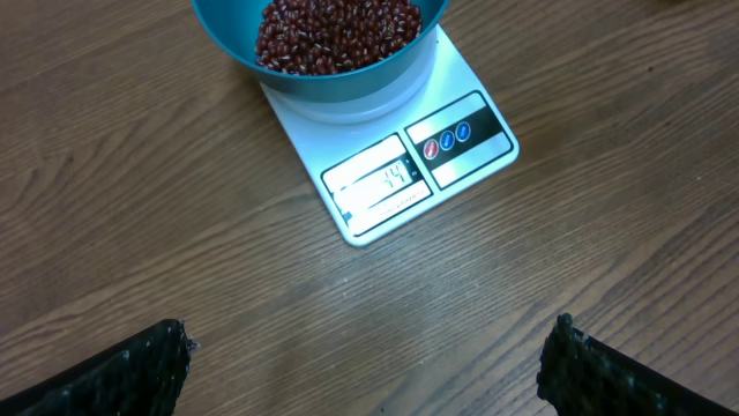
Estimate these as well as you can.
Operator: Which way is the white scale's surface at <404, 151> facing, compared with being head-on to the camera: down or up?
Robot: up
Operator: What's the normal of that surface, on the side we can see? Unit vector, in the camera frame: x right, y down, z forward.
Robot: [0.01, -0.15, -0.99]
